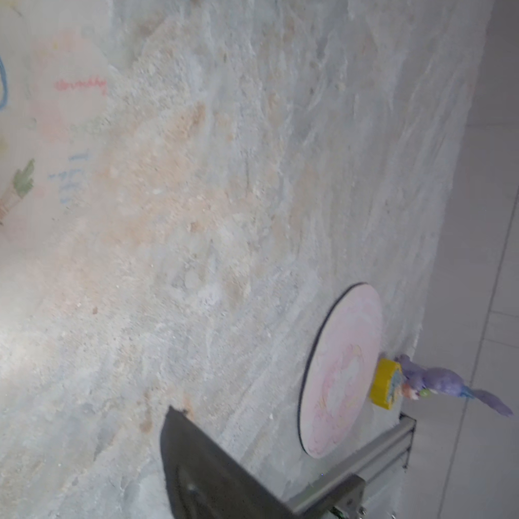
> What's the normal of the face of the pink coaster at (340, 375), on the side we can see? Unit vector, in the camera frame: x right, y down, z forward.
x=0.88, y=0.21, z=-0.43
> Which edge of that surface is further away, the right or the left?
The right edge.
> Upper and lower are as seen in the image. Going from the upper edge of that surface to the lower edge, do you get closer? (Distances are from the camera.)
No.
